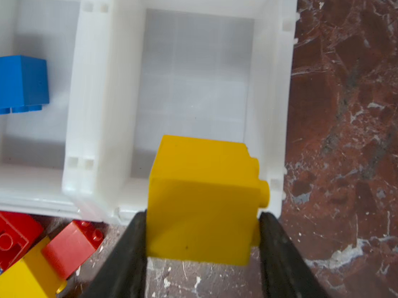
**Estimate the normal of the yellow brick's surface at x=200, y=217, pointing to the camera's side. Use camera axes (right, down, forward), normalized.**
(0.02, 0.41, -0.91)

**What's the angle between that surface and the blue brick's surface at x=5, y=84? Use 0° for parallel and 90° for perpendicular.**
12 degrees

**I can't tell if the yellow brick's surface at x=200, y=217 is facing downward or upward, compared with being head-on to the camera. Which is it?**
down

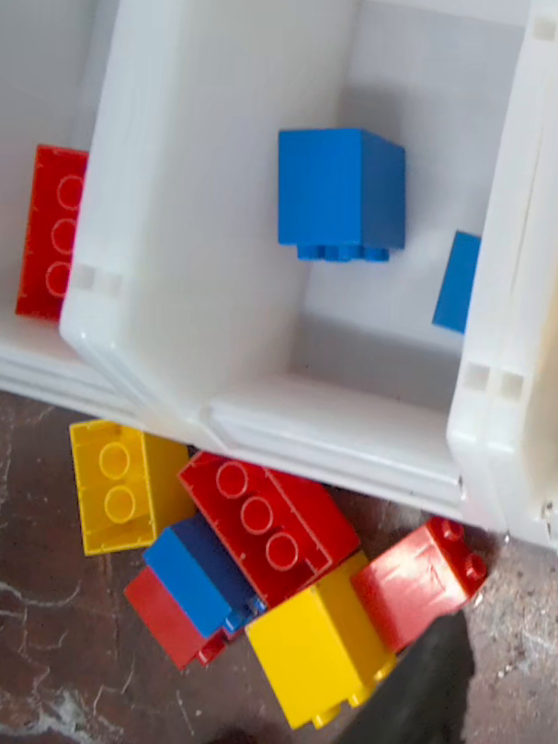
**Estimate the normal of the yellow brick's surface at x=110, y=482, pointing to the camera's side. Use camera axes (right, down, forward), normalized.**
(-0.54, 0.08, -0.84)

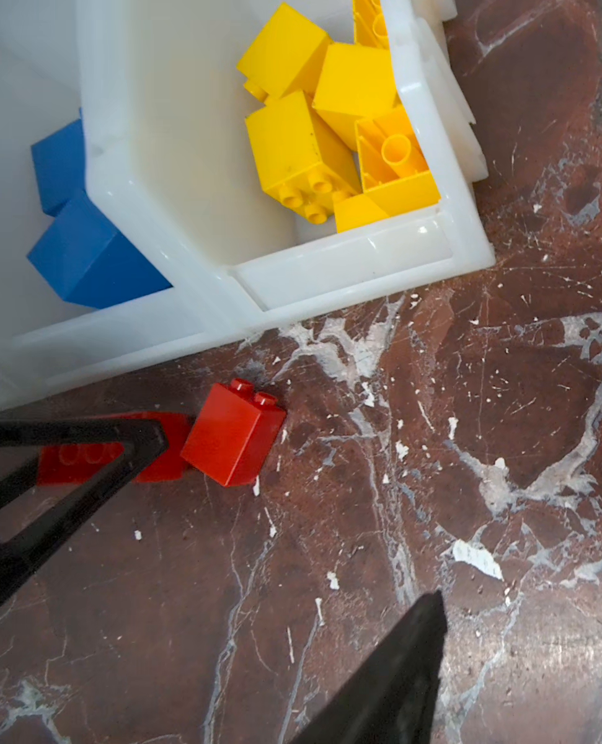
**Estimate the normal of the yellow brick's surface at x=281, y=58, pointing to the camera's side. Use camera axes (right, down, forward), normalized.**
(-0.65, -0.11, -0.75)

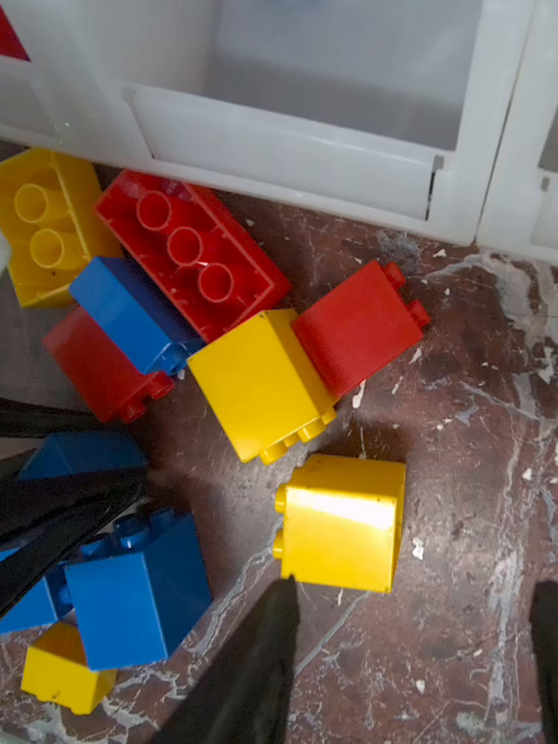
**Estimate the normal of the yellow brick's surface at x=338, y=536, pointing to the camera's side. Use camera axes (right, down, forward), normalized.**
(-0.35, 0.15, -0.92)

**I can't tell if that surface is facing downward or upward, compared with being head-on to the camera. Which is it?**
down

